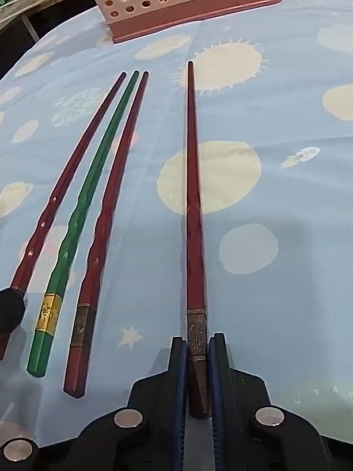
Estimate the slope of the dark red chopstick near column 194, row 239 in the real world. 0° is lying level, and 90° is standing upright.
1°

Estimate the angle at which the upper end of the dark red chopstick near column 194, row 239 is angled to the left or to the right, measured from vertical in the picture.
to the left by 2°

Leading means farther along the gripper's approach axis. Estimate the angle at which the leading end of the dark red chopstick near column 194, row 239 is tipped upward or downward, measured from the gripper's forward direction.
upward by 42°

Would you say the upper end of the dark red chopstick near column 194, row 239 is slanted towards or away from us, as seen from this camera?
away from us

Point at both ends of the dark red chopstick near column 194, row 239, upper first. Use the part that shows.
column 189, row 61 and column 200, row 418

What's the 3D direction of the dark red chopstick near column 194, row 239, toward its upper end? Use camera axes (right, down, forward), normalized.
[0.01, -0.80, 0.60]

